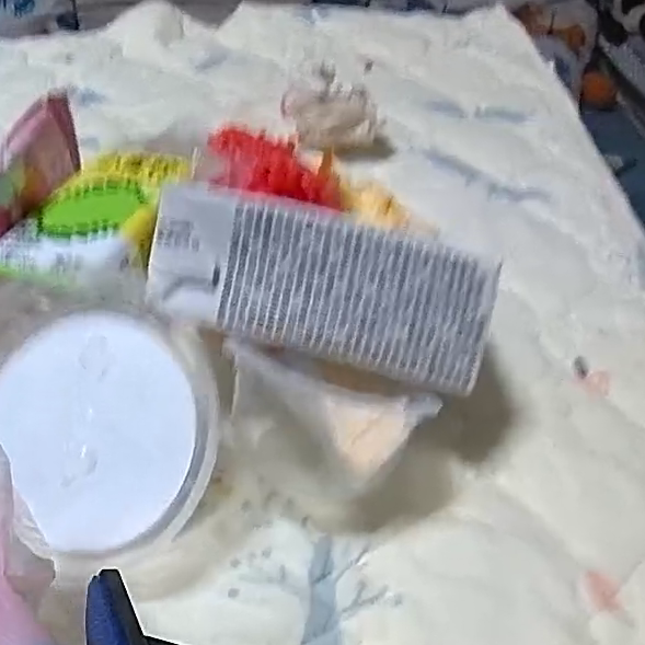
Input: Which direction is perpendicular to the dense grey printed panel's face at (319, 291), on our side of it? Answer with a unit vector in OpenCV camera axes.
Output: x=0.01, y=0.11, z=-0.99
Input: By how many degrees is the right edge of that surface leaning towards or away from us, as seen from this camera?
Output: 0 deg
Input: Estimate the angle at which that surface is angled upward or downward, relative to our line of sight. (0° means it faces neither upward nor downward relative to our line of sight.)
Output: 4 deg down
